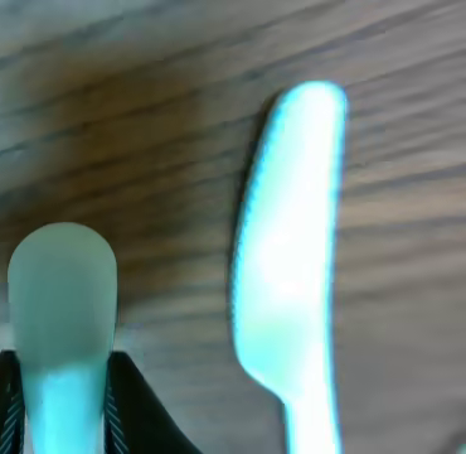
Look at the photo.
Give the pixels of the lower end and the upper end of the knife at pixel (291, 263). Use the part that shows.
(286, 451) and (294, 84)
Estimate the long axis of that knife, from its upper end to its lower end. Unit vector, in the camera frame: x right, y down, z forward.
x=0.03, y=0.91, z=0.42
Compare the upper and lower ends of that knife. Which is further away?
The lower end.
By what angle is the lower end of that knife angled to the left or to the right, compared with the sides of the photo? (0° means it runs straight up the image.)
1 degree to the left.
